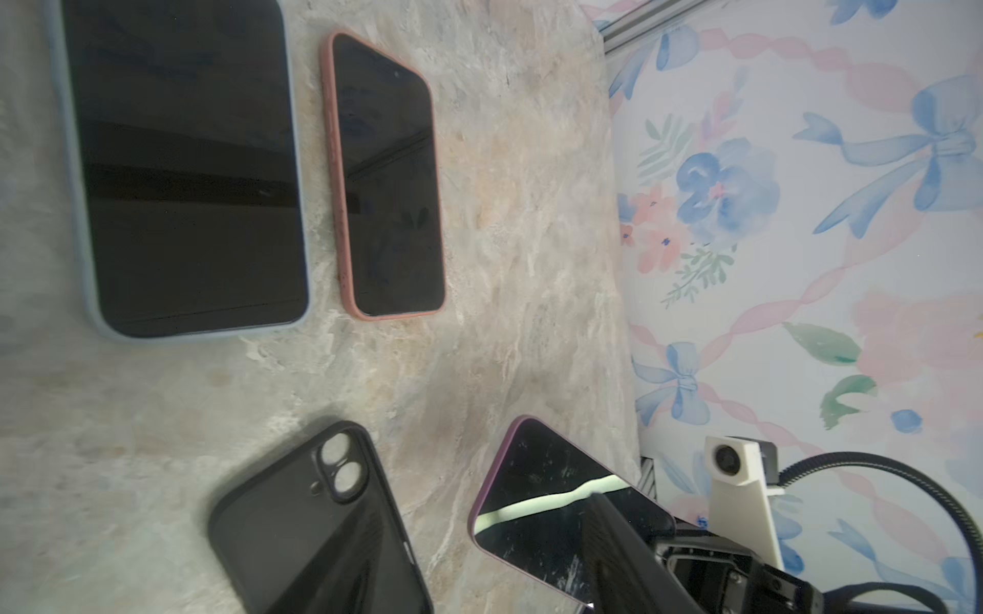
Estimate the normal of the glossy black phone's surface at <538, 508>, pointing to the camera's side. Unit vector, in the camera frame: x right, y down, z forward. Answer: [0.45, -0.13, -0.88]
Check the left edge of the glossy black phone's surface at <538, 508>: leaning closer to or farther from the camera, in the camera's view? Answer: Closer to the camera
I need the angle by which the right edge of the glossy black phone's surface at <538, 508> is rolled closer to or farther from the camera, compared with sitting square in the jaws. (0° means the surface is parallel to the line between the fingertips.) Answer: 25 degrees farther from the camera
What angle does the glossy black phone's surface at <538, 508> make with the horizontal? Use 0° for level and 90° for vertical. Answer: 25 degrees
